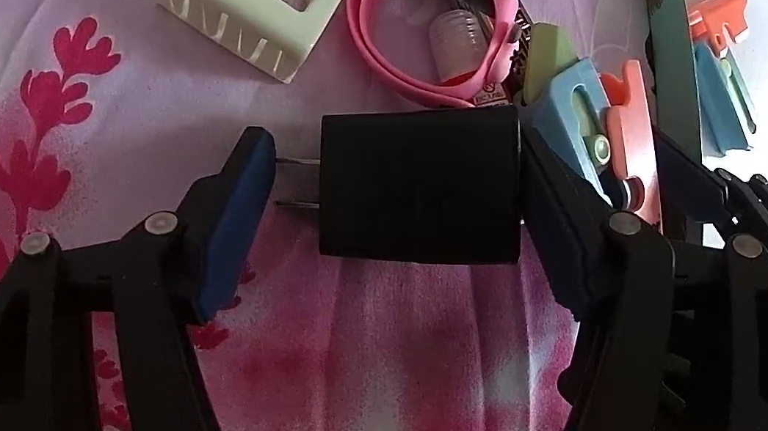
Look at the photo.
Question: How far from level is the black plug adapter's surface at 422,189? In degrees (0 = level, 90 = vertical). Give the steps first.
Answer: Normal (right, down, forward): [-0.20, 0.07, -0.98]
Up: [0.32, 0.01, -0.95]
Result: 30 degrees

